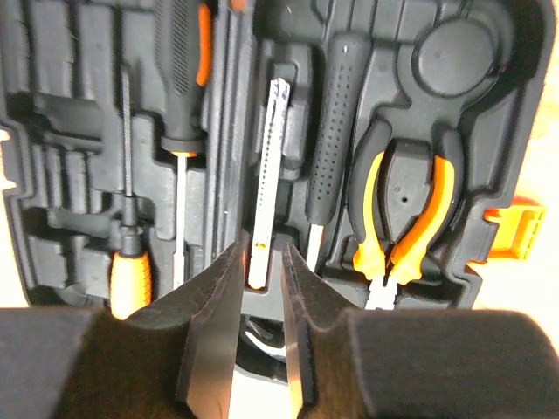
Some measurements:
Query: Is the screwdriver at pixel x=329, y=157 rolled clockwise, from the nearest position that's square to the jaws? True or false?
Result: True
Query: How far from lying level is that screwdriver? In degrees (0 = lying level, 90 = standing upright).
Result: 2°
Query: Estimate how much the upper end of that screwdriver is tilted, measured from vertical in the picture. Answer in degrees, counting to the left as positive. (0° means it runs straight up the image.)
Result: -11
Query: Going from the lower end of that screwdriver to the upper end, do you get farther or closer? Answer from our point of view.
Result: Closer
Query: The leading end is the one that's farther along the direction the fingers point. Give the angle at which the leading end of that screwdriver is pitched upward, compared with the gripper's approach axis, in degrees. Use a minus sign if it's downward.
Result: 60
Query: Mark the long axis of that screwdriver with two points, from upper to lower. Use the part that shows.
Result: x=352, y=31 and x=308, y=270
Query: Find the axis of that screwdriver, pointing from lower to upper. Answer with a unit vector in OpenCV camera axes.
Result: x=0.13, y=-0.93, z=-0.34
